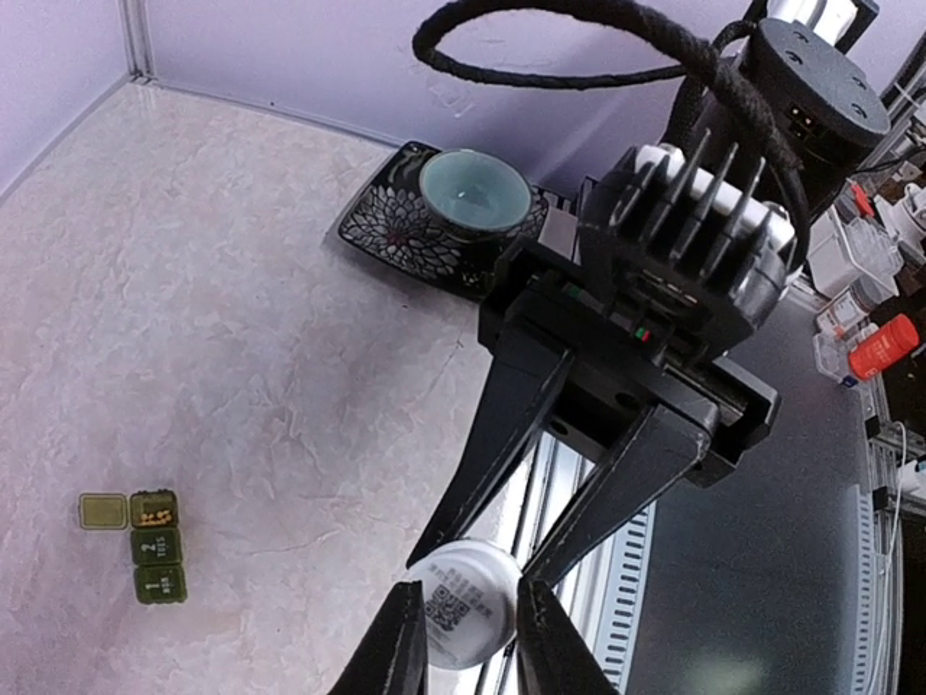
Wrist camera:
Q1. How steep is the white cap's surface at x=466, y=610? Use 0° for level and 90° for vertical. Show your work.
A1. Normal (right, down, forward): x=-0.11, y=-0.26, z=-0.96
Up: x=0.22, y=-0.49, z=-0.85
Result: 24°

